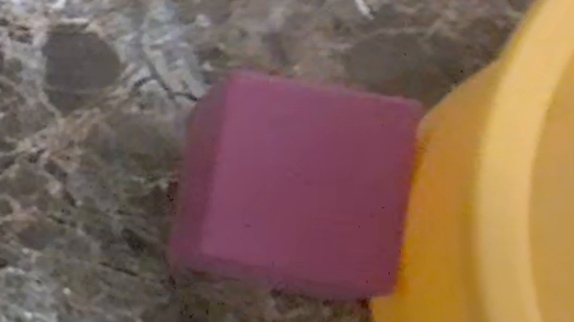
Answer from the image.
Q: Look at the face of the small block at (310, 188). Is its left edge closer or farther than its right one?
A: closer
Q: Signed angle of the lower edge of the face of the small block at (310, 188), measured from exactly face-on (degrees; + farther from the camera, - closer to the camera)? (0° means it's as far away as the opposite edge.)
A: -7
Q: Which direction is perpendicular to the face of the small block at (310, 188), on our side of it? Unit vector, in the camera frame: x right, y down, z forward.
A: (0.27, -0.14, -0.95)
